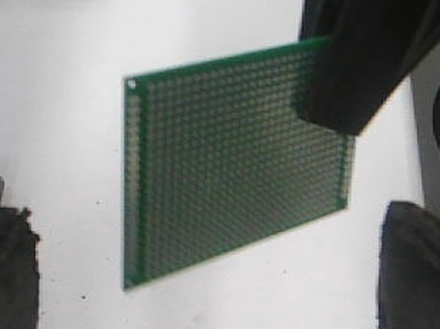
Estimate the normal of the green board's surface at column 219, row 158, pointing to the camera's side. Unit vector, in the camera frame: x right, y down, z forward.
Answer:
(0.57, 0.33, -0.75)
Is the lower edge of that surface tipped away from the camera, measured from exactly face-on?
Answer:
Yes.
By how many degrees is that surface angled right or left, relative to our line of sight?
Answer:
Right by 37 deg.
